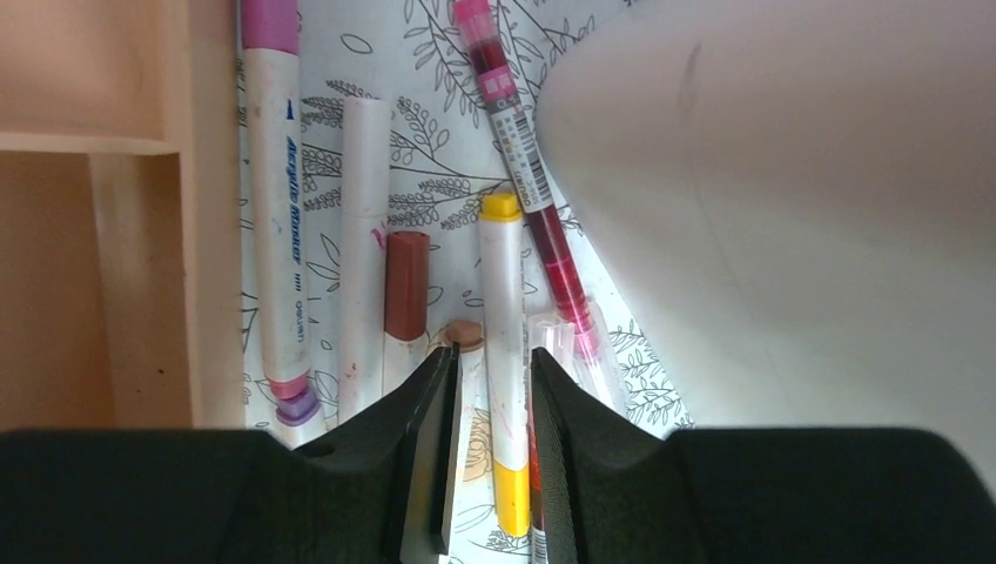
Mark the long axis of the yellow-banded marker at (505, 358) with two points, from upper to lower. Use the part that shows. (498, 194) and (513, 536)
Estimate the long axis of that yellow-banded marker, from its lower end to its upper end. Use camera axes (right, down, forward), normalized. (-0.04, -0.94, -0.33)
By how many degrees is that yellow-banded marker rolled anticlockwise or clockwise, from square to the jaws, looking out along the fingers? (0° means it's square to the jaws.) 3 degrees anticlockwise
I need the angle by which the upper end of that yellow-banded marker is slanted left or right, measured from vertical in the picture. 2 degrees left
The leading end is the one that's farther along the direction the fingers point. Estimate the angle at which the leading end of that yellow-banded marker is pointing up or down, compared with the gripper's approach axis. 60 degrees up
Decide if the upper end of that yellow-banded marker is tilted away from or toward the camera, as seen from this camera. Toward
